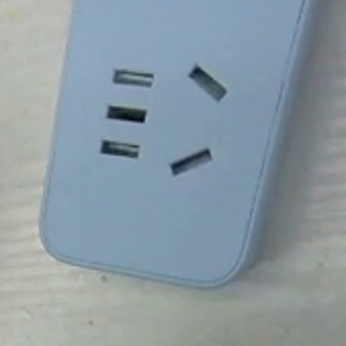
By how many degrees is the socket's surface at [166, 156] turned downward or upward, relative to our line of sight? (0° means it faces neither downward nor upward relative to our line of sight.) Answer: 5 degrees upward
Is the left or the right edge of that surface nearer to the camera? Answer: the right edge
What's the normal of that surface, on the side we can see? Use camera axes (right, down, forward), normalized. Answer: x=-0.24, y=-0.07, z=-0.97
